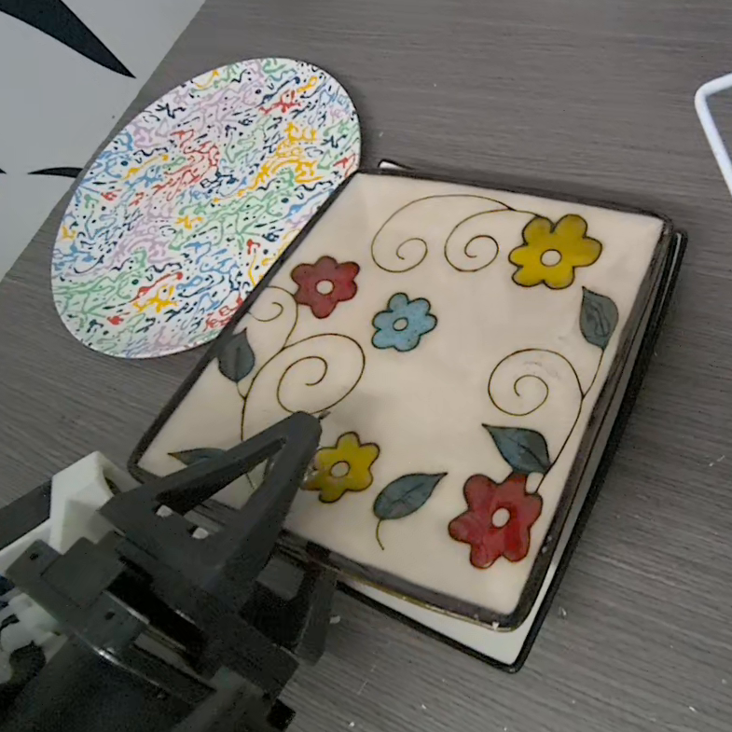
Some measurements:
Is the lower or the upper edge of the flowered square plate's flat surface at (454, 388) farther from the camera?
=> The upper edge.
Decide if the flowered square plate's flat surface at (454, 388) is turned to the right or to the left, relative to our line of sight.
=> To the left.
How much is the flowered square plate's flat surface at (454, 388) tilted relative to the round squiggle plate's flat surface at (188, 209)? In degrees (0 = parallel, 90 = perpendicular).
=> 2 degrees.
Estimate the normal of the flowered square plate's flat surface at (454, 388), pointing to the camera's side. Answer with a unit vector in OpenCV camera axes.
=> (-0.47, -0.44, -0.77)
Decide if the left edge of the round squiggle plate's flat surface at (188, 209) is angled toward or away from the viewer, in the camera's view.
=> Away from the viewer.
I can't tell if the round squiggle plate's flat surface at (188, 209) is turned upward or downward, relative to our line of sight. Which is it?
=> Upward.
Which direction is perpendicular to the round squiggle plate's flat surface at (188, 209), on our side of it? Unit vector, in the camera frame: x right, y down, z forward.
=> (-0.47, -0.41, -0.78)
